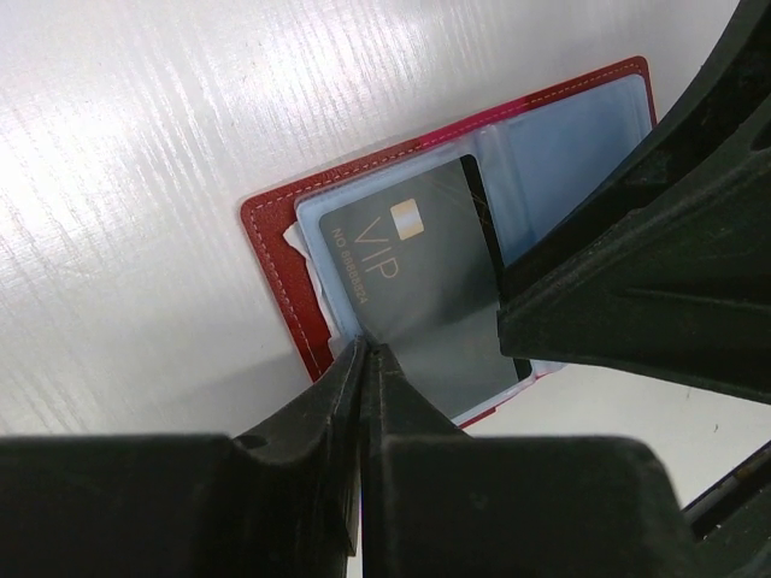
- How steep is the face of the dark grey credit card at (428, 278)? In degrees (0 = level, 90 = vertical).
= 4°
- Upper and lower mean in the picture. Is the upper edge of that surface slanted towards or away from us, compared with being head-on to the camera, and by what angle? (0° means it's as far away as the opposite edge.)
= towards by 14°
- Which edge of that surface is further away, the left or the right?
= right
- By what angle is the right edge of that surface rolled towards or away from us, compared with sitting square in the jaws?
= away by 19°
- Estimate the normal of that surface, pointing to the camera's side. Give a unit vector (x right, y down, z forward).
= x=0.32, y=0.24, z=-0.92
